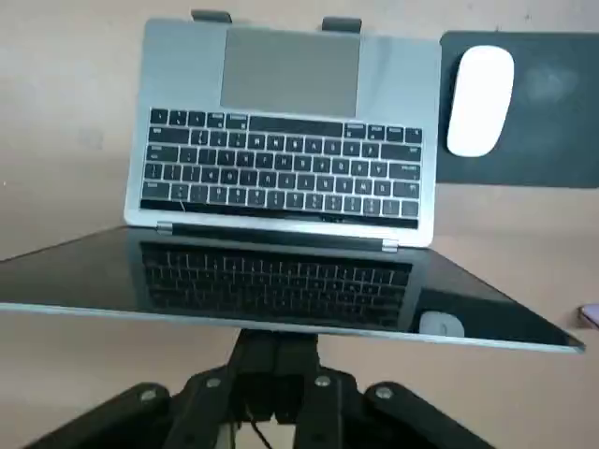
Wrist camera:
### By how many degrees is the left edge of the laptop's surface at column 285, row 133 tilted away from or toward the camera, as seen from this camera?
3 degrees away from the camera

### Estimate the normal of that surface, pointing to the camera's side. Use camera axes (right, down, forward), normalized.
x=-0.02, y=-0.04, z=-1.00

